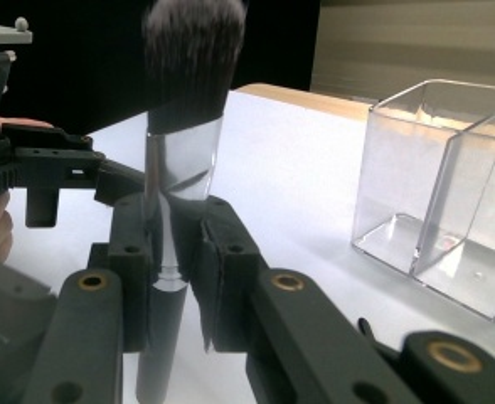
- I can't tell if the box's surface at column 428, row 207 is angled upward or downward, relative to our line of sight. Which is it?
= downward
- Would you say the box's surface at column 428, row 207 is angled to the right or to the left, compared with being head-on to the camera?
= to the left
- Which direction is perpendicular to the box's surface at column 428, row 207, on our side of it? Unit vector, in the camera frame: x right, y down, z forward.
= (-0.76, 0.40, -0.51)
